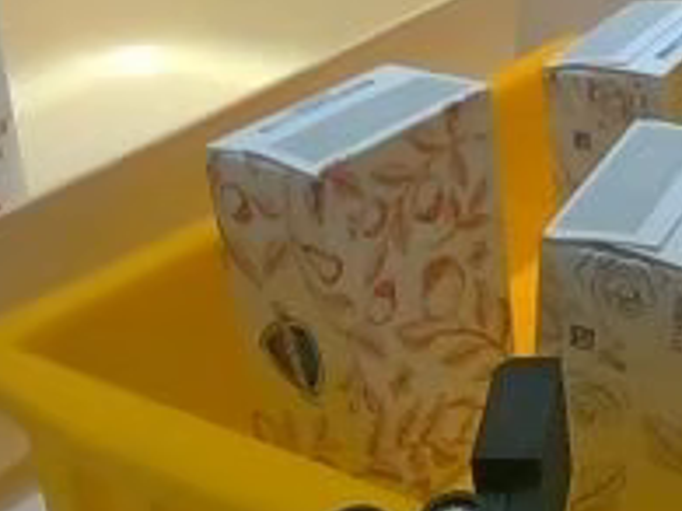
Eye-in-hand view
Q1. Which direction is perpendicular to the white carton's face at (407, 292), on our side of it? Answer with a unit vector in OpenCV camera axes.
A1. (0.71, 0.20, -0.68)

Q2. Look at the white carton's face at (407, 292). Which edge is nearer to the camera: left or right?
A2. left

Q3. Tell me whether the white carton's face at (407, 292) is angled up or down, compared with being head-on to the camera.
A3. down

